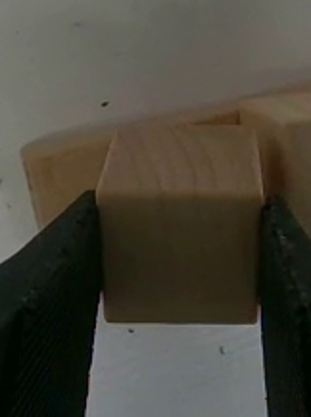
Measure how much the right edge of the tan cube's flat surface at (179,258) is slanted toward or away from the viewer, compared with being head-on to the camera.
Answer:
toward by 2°
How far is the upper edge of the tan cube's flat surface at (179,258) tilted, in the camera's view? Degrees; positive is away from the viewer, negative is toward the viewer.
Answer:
-29
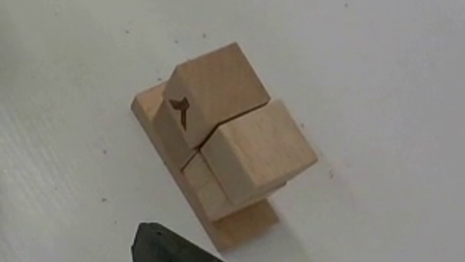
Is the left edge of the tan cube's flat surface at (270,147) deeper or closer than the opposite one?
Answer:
closer
